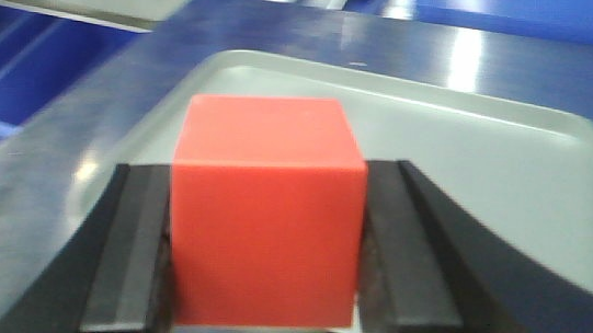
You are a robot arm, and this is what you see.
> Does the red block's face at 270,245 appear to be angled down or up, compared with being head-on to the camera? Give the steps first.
Normal (right, down, forward): x=0.14, y=0.57, z=-0.81
Result: down
